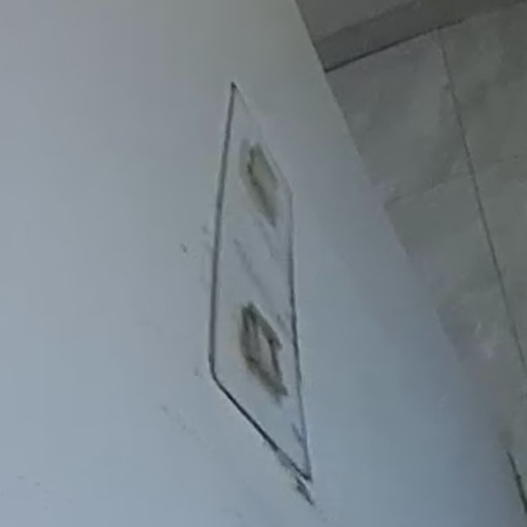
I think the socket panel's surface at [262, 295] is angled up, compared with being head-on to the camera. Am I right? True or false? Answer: true
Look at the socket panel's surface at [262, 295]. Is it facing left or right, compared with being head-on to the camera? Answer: right
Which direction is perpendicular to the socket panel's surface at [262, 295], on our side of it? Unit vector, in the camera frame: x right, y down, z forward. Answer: x=0.88, y=-0.38, z=-0.29
